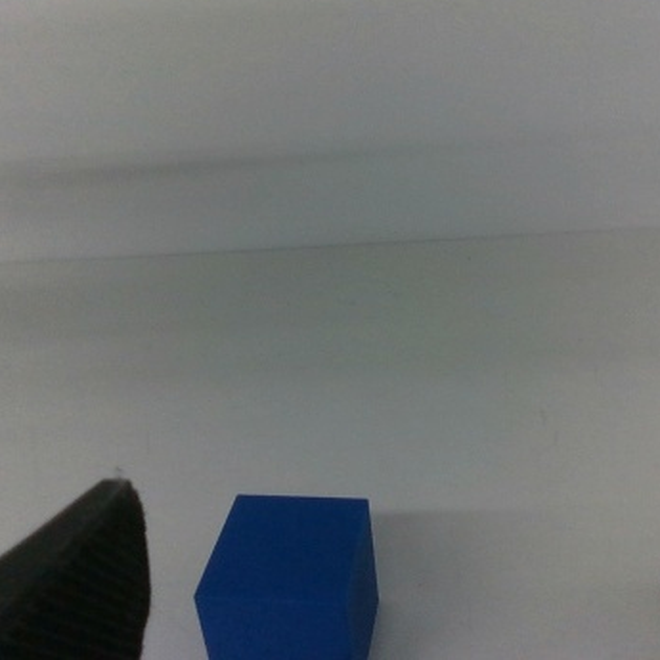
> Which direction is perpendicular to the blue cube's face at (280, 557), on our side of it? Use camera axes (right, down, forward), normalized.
x=-0.10, y=-0.87, z=-0.49
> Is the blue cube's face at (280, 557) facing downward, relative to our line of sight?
nope
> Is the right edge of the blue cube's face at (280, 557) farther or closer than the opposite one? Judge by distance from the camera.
closer
